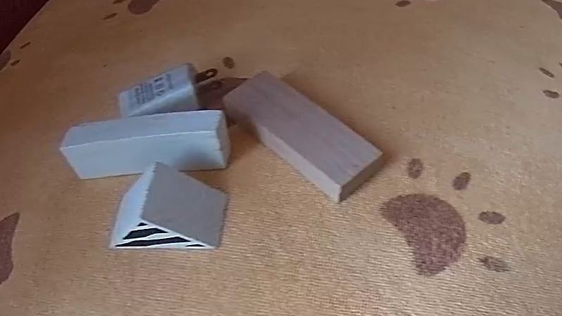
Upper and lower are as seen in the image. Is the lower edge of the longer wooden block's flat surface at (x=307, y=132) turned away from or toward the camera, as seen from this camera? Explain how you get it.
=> Normal (right, down, forward): x=-0.08, y=-0.61, z=-0.79
Result: Toward the camera
